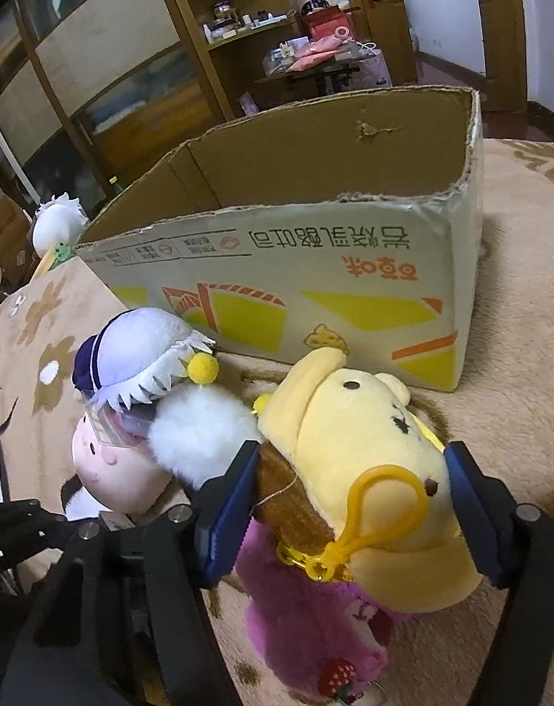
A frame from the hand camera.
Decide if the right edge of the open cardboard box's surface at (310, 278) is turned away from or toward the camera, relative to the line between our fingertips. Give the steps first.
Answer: Normal (right, down, forward): [-0.39, 0.84, -0.38]
Line between the fingertips: [0.97, 0.00, -0.23]
Result: toward
